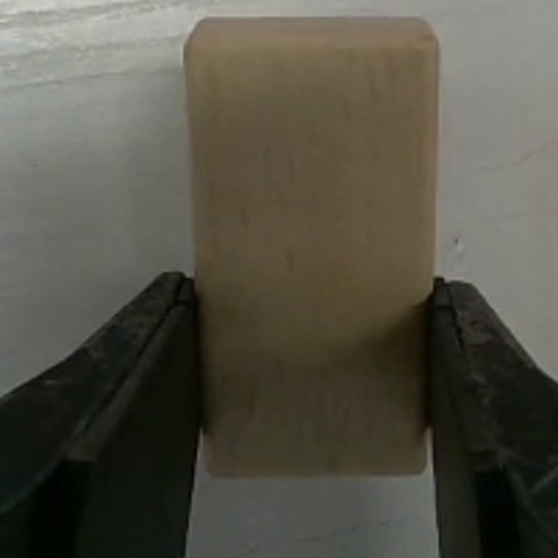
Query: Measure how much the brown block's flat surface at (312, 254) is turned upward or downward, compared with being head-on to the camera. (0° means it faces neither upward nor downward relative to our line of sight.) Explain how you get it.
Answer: Normal (right, down, forward): (-0.04, 0.37, -0.93)
Result: down by 20°
